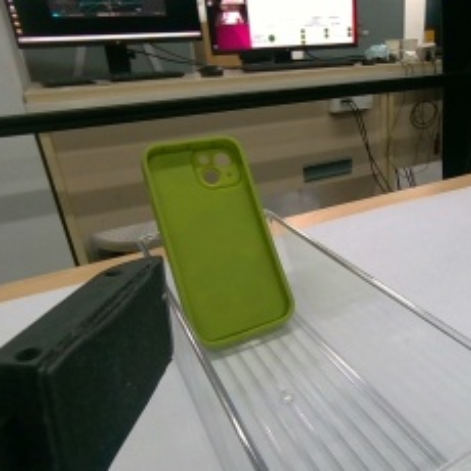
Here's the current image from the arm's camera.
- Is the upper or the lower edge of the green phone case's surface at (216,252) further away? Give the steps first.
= Normal (right, down, forward): [0.17, -0.32, -0.93]
Result: Upper
